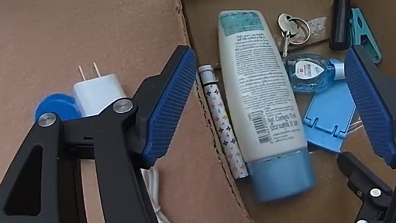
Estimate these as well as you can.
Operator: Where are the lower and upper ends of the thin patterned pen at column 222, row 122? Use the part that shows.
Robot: column 242, row 178 and column 204, row 65
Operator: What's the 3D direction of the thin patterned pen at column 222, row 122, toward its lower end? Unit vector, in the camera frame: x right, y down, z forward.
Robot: (0.25, 0.96, -0.15)
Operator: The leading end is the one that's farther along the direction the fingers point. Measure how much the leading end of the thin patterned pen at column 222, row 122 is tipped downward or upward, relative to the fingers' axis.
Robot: up by 42°
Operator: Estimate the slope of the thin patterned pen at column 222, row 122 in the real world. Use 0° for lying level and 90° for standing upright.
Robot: 1°
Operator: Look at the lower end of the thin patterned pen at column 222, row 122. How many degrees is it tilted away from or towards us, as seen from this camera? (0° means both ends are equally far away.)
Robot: towards by 5°
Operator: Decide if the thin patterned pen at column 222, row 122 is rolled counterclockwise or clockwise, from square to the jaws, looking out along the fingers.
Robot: CCW
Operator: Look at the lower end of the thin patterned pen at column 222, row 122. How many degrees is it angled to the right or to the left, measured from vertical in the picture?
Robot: right by 18°
